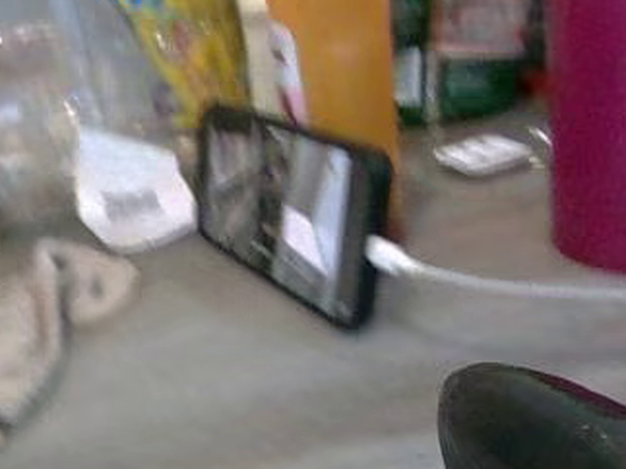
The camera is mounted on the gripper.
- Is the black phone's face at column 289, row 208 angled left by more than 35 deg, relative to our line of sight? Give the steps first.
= Normal (right, down, forward): (-0.81, 0.01, -0.58)
Result: Yes
